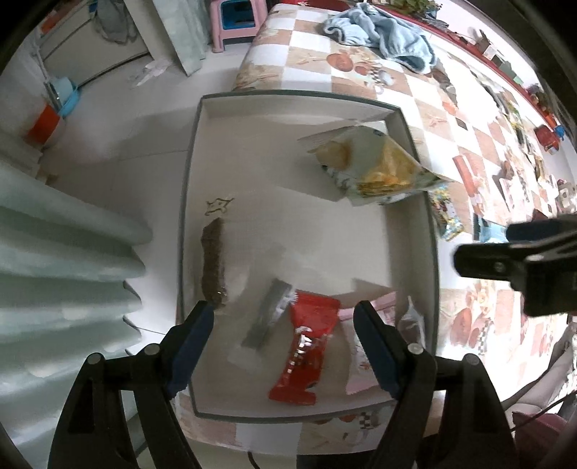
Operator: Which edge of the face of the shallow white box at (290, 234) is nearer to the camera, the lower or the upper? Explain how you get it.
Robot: Normal (right, down, forward): [0.07, -0.20, -0.98]
Result: Lower.
